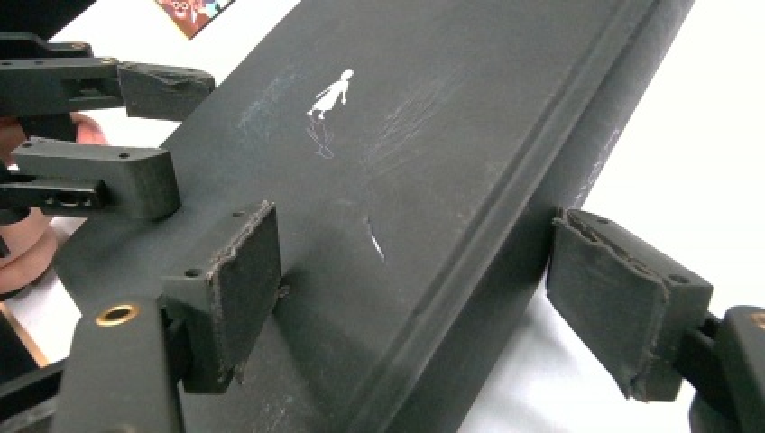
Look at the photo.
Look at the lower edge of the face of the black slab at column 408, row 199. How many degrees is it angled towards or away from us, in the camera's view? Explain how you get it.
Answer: Normal (right, down, forward): x=-0.34, y=-0.49, z=-0.81
Result: towards by 33 degrees
